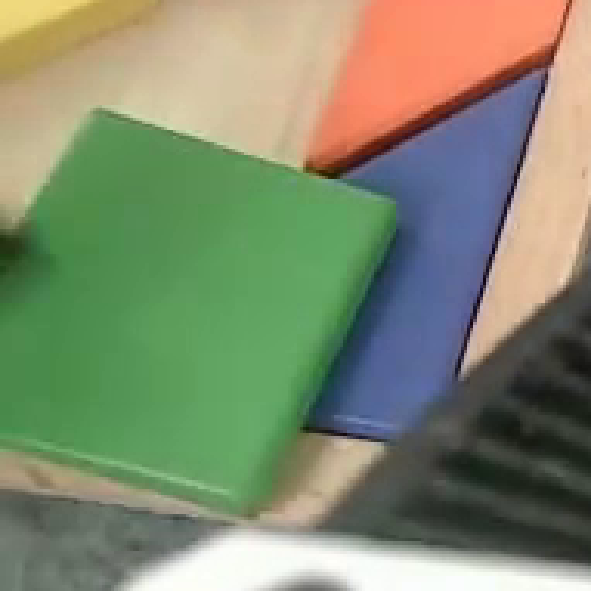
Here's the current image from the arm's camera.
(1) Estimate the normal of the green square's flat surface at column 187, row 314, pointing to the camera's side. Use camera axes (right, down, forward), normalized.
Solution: x=-0.15, y=-0.32, z=-0.93
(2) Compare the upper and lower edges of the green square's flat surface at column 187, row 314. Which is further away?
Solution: Upper
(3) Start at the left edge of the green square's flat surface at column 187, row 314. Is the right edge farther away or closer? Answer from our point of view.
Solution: Closer
